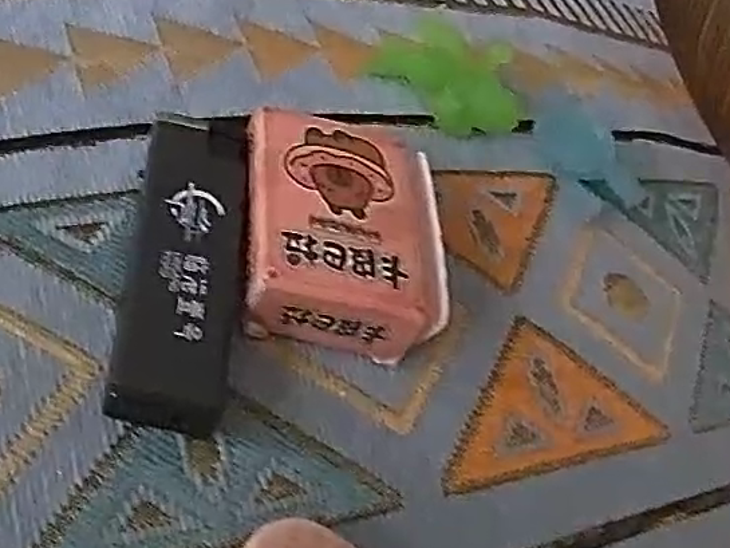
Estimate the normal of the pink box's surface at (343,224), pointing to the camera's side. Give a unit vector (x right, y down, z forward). x=0.40, y=-0.53, z=-0.74
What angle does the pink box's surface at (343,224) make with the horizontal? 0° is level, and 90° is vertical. 0°
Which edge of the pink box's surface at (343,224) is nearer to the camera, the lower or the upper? Lower
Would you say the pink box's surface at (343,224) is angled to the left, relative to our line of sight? No
